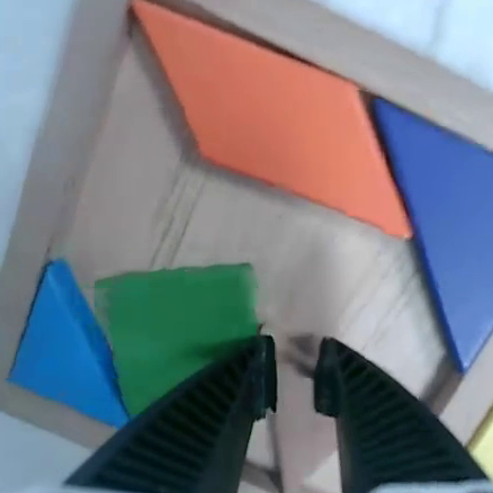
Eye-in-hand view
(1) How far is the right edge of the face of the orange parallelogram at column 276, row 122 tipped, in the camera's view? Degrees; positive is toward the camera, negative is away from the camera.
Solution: 8
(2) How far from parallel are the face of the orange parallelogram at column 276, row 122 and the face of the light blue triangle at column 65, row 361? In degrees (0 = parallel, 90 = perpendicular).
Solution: 1 degree
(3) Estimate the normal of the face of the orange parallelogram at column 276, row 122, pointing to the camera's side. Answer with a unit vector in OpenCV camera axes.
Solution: x=-0.19, y=0.33, z=-0.93
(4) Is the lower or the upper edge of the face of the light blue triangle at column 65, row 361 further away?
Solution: the lower edge
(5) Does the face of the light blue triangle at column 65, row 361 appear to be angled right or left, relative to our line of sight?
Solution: left
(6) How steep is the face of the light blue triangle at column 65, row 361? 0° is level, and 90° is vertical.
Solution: 2 degrees
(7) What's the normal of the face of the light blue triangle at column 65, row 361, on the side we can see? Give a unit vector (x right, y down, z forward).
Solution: x=-0.20, y=0.33, z=-0.92
